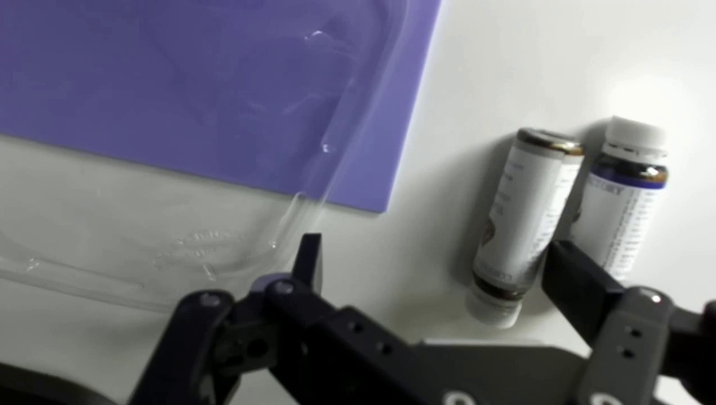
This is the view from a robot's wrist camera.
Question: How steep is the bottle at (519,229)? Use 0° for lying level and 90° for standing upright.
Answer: 1°

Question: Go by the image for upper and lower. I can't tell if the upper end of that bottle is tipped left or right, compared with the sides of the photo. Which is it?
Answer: Right

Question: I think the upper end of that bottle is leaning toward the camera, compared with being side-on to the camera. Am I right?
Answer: Yes

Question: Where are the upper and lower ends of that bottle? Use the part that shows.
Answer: (551,131) and (487,324)

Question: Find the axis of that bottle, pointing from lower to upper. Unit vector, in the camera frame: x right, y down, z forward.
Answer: (0.15, -0.92, -0.36)

